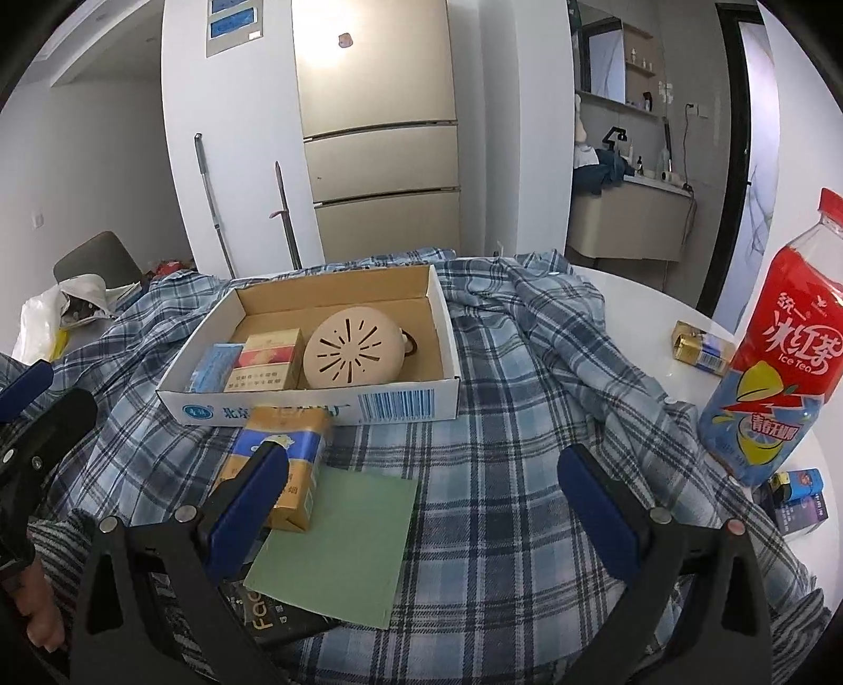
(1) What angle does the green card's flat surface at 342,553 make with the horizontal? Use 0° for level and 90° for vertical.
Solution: 14°.
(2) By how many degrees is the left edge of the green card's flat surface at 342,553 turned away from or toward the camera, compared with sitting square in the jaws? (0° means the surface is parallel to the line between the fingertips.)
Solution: 5° toward.
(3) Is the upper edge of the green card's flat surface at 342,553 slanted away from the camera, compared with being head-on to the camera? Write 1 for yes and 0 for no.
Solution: 1
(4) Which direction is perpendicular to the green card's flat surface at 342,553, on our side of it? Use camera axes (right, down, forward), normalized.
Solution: [0.10, -0.90, -0.42]
